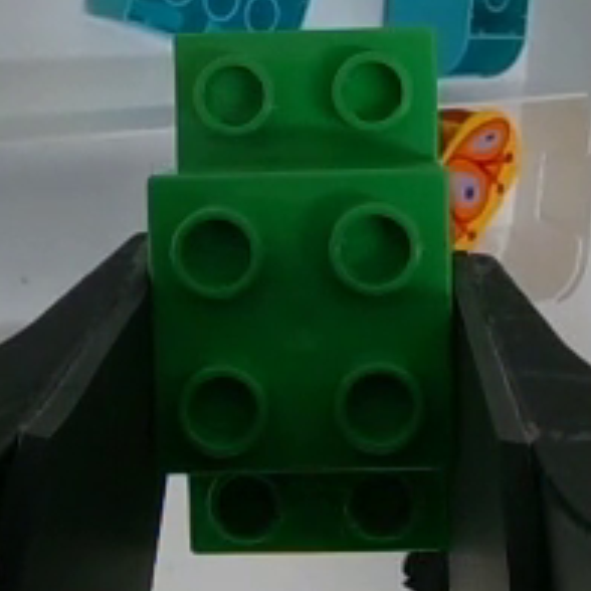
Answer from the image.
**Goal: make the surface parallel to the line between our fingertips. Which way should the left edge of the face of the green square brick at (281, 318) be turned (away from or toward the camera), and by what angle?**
0°

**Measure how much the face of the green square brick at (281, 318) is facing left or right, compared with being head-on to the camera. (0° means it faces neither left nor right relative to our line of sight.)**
left by 3°

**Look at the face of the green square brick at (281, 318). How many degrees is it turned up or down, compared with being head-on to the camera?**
down by 12°

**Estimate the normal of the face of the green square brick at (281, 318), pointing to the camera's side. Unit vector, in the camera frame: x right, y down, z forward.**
[-0.04, 0.19, -0.98]

